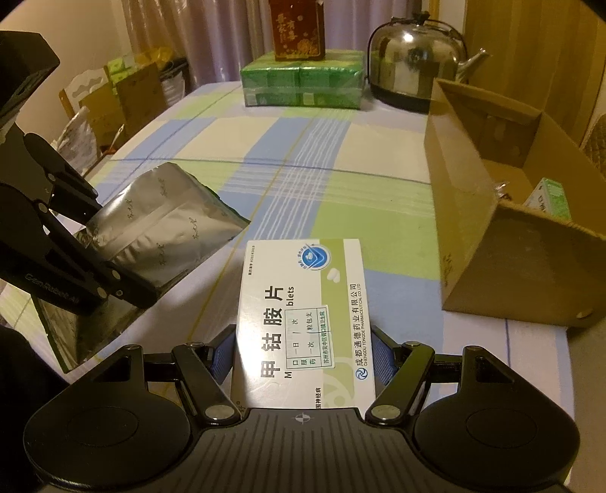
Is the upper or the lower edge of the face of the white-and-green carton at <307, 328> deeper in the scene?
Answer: the upper edge
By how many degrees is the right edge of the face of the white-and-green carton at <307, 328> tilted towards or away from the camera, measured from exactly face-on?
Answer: towards the camera by 3°
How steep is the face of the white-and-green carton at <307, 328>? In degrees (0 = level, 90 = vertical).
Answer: 6°
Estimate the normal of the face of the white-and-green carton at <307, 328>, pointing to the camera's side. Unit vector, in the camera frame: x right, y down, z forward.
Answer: [-0.06, -0.58, -0.81]
